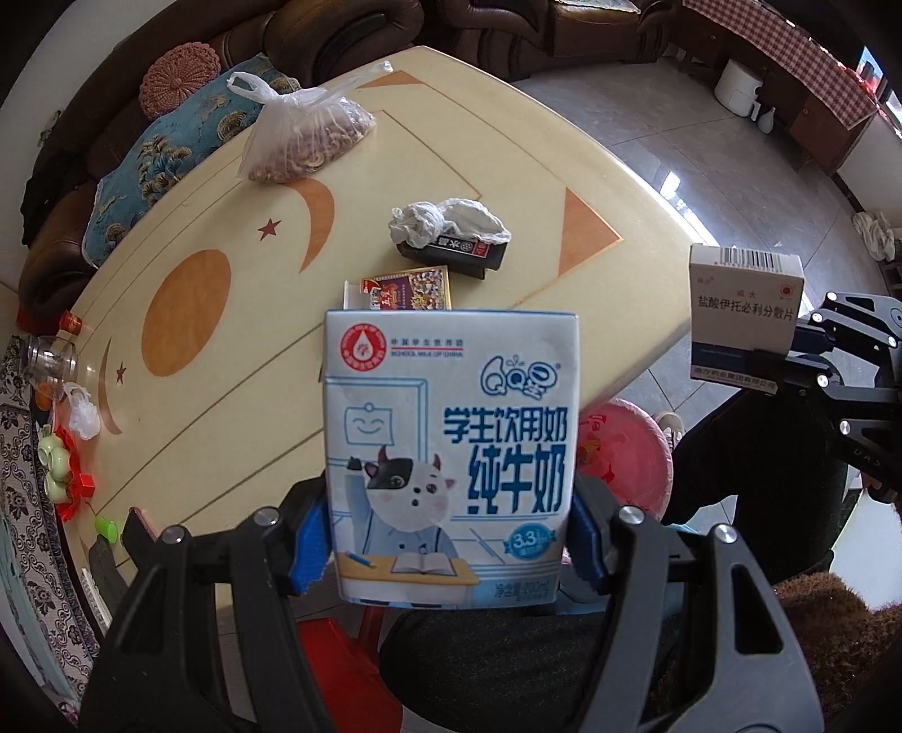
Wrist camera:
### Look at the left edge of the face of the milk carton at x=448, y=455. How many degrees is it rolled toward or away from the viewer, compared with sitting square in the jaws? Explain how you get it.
Normal (right, down, forward): [0.03, 0.01, -1.00]
Line between the fingertips: [1.00, 0.01, 0.01]
Result: 1 degree toward the viewer

